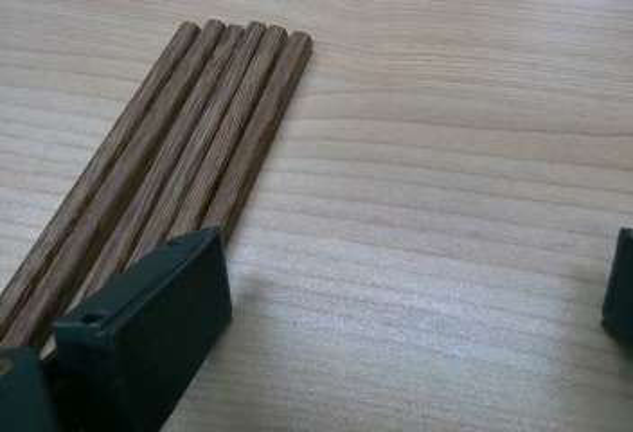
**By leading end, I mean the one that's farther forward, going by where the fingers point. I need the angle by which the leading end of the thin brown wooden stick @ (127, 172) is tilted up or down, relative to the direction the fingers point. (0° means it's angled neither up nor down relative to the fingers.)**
up by 47°

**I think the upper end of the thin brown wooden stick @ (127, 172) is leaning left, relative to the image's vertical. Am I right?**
no

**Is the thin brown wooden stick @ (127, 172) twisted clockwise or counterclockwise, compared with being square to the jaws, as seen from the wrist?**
clockwise

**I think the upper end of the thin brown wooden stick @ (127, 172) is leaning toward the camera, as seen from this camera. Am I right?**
no

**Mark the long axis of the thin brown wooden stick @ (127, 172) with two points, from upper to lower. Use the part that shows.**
(218, 21) and (19, 349)

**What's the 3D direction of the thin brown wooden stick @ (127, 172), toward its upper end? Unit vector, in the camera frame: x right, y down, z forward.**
(0.30, -0.88, 0.36)

